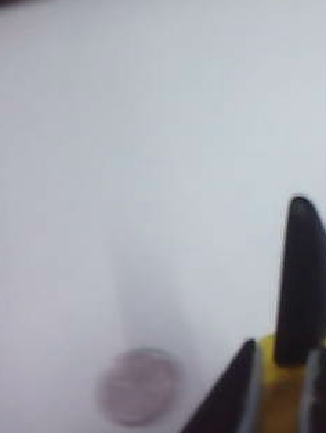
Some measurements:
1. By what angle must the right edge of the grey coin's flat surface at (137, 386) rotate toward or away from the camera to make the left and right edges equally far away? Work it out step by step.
Normal (right, down, forward): [-0.09, -0.46, -0.88]
Result: Turn it 7° away from the camera
